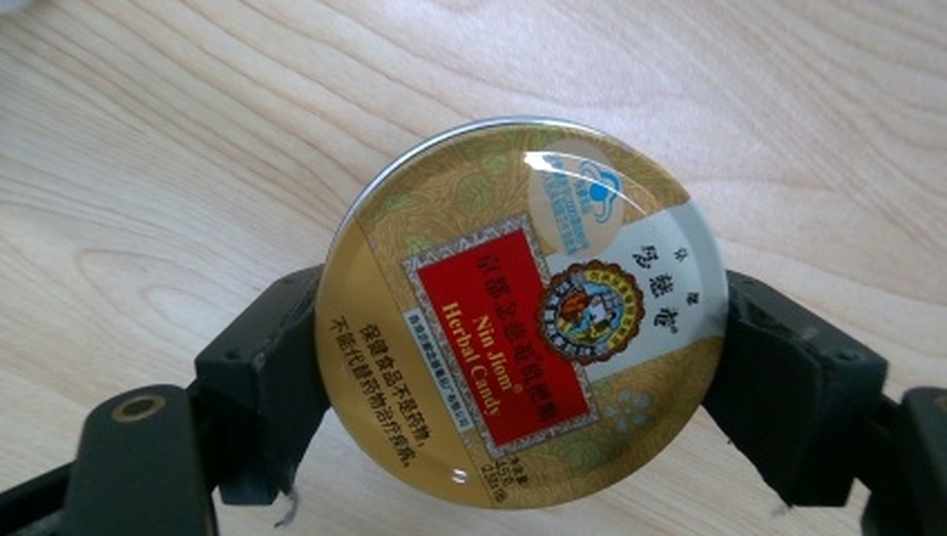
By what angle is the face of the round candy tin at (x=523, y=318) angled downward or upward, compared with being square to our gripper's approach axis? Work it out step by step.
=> Normal (right, down, forward): x=0.03, y=0.27, z=-0.96
Fingers: x=-0.01, y=-0.31, z=0.95
Result: Up by 2°.
